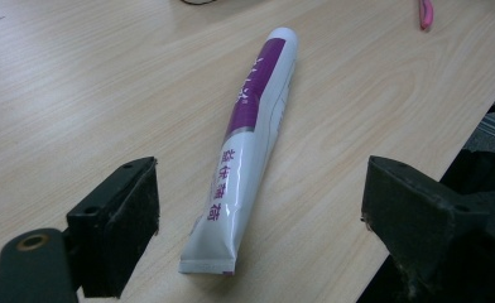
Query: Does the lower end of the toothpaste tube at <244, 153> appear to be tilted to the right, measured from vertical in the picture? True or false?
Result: False
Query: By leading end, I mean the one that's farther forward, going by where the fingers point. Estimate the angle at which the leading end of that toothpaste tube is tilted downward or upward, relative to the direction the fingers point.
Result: 34° up
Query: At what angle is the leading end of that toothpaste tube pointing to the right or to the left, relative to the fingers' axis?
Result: 18° right
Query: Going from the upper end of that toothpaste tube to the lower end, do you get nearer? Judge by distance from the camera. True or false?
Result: True
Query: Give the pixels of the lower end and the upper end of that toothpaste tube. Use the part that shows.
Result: <203, 280> and <285, 27>
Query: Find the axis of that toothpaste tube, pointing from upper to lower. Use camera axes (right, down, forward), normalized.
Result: [-0.24, 0.77, -0.59]
